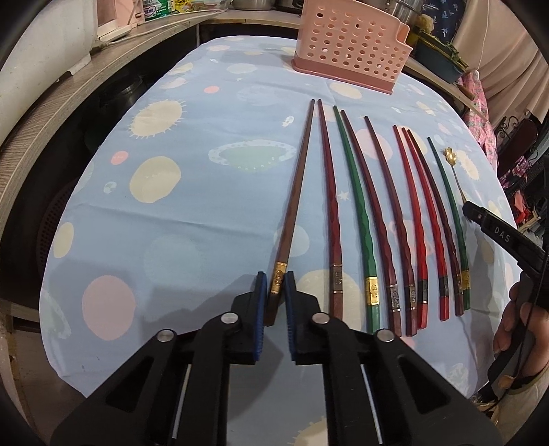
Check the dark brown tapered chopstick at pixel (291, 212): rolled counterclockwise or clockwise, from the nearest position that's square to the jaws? clockwise
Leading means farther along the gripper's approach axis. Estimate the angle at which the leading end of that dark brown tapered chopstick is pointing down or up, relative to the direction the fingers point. up by 47 degrees
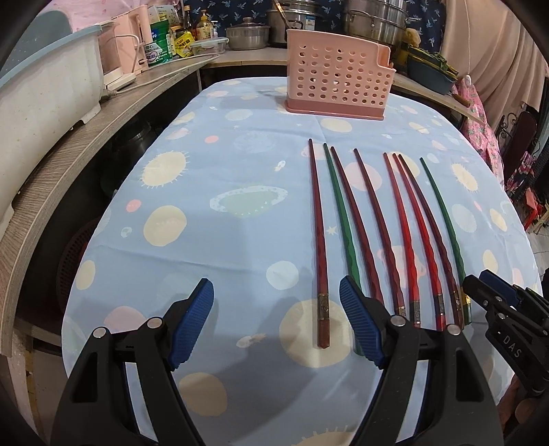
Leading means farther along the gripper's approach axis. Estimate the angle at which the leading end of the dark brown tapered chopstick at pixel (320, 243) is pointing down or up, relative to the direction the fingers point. up by 39 degrees
